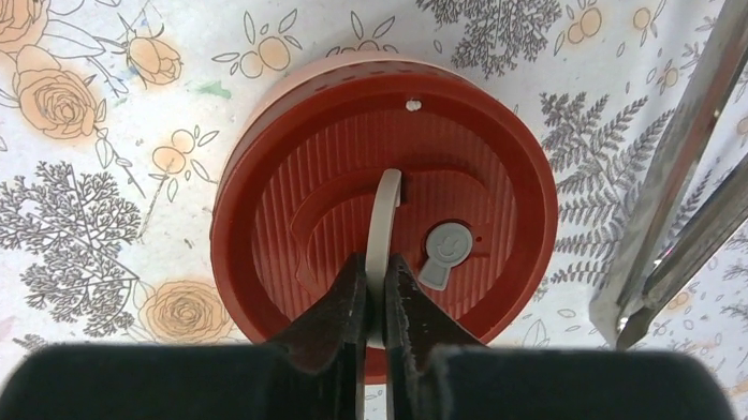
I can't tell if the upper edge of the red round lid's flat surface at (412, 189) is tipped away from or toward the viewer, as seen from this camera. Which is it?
Toward
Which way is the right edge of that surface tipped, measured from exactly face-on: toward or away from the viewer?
Away
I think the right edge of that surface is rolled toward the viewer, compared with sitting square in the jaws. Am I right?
No
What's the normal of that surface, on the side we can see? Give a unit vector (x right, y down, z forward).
[0.27, 0.36, -0.89]
